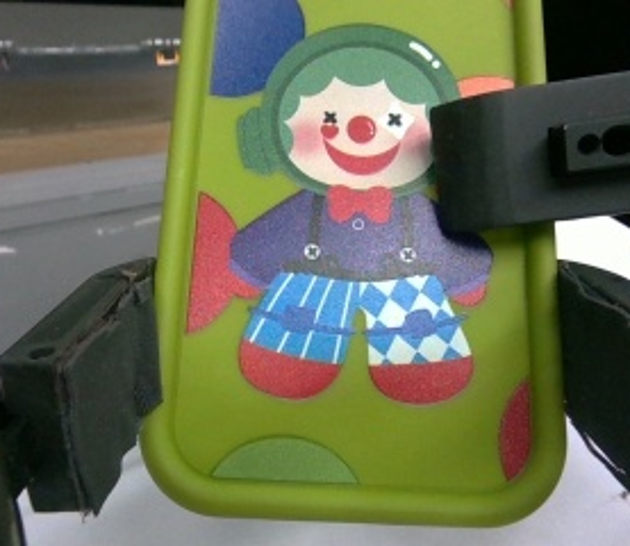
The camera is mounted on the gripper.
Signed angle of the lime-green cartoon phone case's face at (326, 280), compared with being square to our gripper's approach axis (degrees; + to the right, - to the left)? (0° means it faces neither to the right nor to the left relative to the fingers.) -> -3
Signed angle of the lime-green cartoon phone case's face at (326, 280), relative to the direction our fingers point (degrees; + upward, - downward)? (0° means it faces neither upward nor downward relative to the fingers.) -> 28
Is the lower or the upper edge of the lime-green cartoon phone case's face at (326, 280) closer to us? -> lower
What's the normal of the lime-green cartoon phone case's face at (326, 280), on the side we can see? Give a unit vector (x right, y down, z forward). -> (-0.02, -0.19, -0.98)
